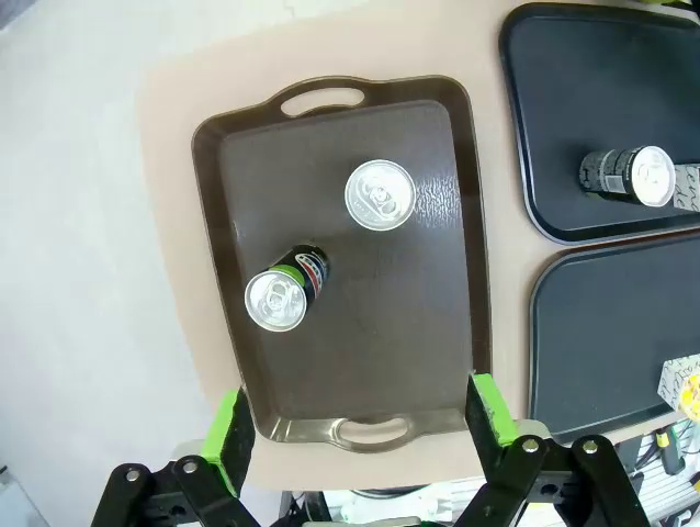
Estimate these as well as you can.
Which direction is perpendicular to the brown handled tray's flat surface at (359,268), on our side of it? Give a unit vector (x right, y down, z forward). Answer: (-0.10, 0.24, -0.96)
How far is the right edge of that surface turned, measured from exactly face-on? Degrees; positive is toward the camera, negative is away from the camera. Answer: 5
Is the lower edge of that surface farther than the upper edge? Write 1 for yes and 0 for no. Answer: 1
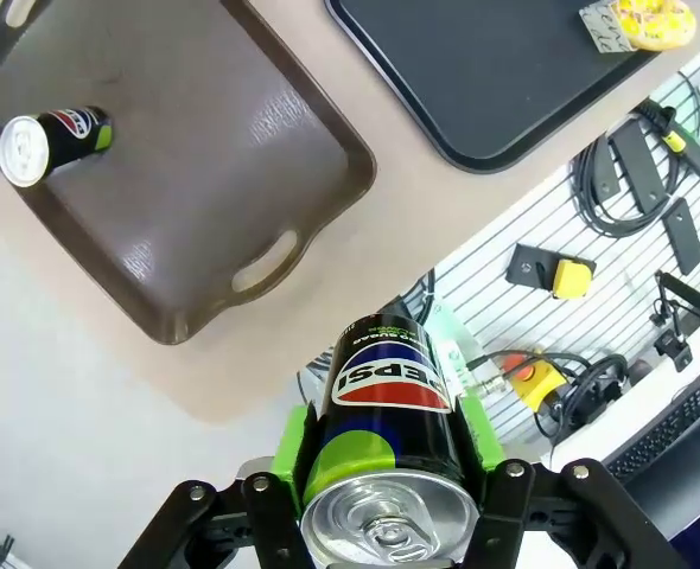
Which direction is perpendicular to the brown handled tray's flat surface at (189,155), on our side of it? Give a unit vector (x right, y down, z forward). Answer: (0.09, 0.42, -0.91)
